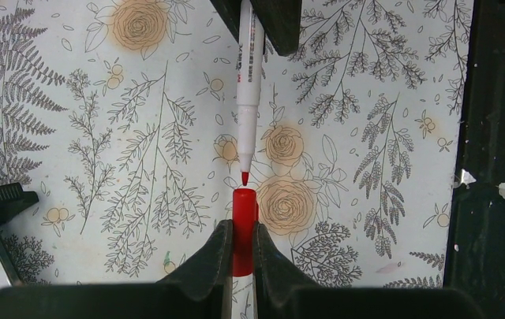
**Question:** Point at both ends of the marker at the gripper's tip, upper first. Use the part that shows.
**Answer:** [253, 0] and [244, 185]

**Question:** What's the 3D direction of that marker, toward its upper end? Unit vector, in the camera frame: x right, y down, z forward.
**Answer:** x=0.05, y=-0.98, z=-0.18

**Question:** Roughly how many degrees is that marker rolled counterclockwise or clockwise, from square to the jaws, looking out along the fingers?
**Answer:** CW by 3°

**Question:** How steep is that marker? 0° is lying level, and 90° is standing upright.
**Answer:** 21°

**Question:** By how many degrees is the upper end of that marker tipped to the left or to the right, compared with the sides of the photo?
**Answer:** Right by 3°

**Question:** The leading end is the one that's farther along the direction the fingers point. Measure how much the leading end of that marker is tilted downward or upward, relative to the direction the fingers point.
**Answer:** Up by 56°

